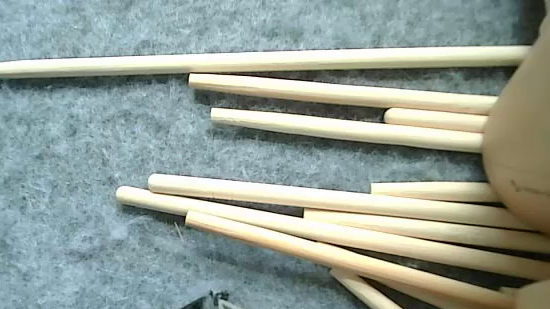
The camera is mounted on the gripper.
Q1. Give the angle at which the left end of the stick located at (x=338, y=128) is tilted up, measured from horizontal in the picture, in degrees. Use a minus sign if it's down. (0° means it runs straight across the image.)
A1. 6

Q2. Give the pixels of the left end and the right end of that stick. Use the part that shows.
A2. (x=211, y=114) and (x=481, y=145)

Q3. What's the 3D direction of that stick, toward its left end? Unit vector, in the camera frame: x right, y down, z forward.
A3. (-0.99, -0.13, 0.07)

